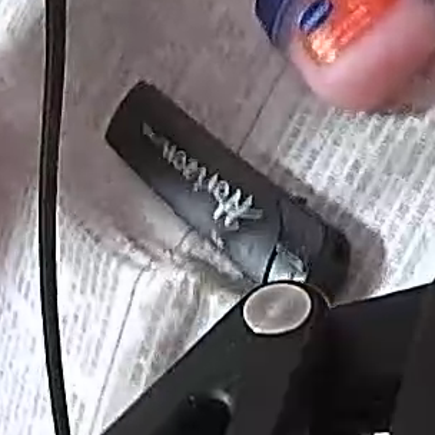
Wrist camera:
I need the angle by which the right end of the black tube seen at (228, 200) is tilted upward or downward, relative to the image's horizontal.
37 degrees down
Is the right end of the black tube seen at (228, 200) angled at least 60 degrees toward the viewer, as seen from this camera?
no
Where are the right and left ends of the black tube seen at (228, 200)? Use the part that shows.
(347, 282) and (115, 109)
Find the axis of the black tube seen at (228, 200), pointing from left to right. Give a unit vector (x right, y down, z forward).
x=0.61, y=0.44, z=-0.66
